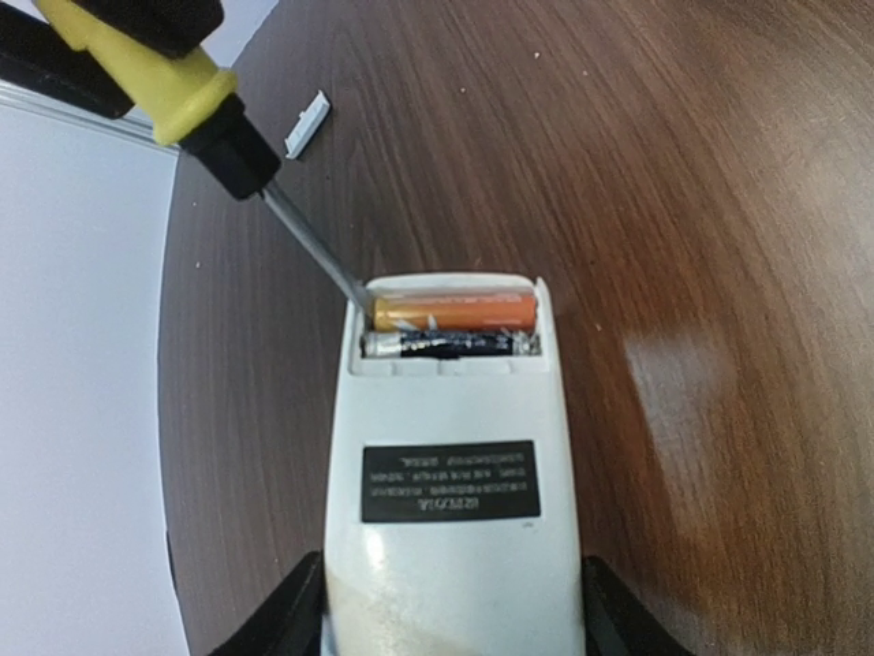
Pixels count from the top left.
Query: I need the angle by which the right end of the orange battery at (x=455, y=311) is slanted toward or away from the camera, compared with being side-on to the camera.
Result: 0 degrees
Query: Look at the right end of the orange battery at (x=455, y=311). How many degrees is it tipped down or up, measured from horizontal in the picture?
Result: up by 1 degree
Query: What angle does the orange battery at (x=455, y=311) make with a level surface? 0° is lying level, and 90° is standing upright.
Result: 40 degrees
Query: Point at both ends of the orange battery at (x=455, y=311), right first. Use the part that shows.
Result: (x=536, y=311) and (x=374, y=312)
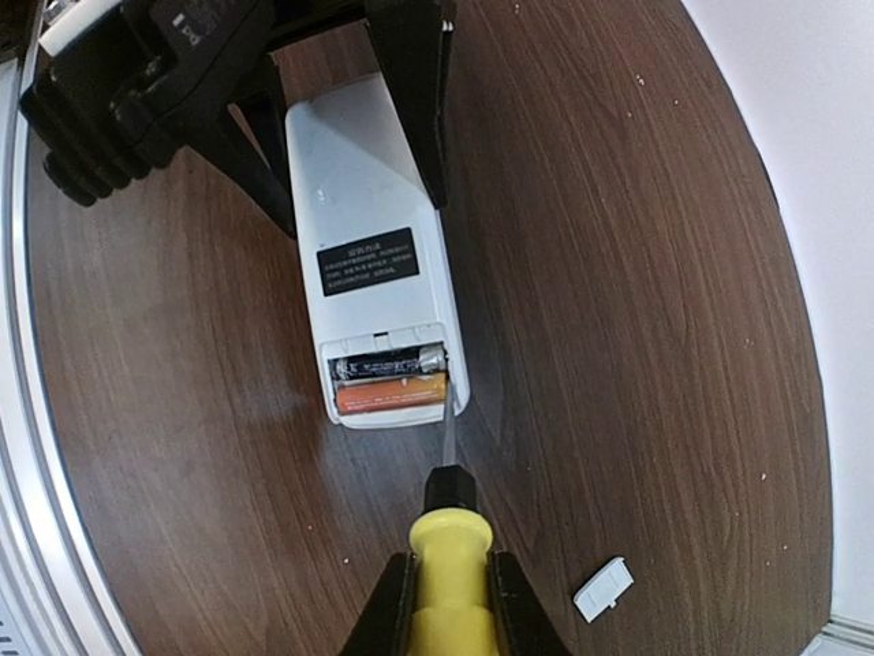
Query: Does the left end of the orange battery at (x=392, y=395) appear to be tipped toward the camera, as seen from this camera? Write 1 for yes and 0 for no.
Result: 0
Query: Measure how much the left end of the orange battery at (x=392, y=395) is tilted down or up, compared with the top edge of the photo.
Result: down by 8 degrees
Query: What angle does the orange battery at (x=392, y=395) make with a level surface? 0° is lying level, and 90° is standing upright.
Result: 28 degrees
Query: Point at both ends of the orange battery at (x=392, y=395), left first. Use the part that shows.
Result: (x=337, y=402) and (x=447, y=386)
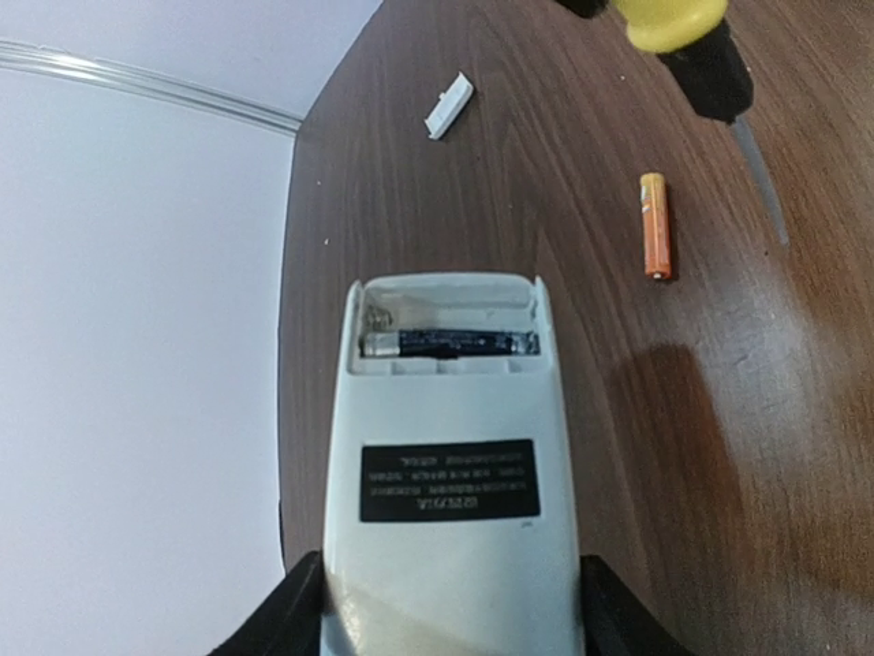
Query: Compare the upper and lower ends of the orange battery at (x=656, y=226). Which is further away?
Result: the upper end
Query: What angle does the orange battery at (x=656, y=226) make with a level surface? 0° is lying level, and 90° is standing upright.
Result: 1 degree
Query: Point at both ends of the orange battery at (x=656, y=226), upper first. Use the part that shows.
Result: (x=651, y=172) and (x=659, y=279)
